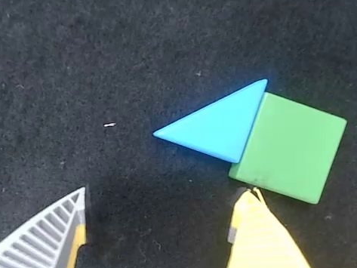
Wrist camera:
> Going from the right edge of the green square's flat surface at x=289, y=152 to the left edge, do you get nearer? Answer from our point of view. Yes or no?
yes
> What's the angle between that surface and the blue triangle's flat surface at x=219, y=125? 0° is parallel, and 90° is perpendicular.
1 degree
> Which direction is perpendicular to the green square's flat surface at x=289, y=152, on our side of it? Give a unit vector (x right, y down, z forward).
[0.26, 0.04, -0.97]
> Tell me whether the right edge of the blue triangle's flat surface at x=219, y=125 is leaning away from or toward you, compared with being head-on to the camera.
away
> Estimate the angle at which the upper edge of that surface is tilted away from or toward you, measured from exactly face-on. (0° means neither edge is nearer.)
0 degrees
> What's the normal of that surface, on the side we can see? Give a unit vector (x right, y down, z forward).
[0.25, 0.03, -0.97]
